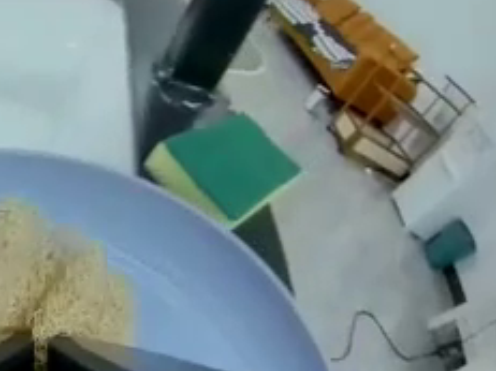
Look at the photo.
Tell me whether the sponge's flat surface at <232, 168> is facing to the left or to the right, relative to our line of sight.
right
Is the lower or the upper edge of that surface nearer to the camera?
lower
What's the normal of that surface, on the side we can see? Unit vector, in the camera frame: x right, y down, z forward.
x=0.55, y=-0.59, z=-0.59
